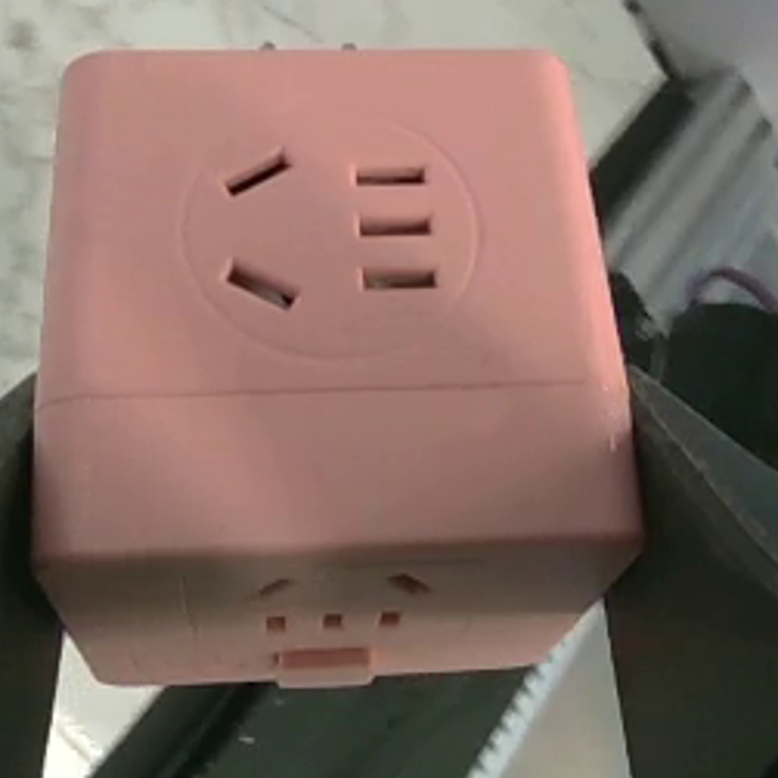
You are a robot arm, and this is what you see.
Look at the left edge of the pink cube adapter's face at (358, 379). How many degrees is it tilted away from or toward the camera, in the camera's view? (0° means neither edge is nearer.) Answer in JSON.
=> {"direction": "toward", "degrees": 4}
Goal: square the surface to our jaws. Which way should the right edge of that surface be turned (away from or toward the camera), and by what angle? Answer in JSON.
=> {"turn": "toward", "degrees": 4}
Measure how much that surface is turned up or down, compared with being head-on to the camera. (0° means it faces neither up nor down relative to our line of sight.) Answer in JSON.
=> {"direction": "up", "degrees": 24}
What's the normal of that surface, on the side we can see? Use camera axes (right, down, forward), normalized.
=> [0.09, -0.40, -0.91]
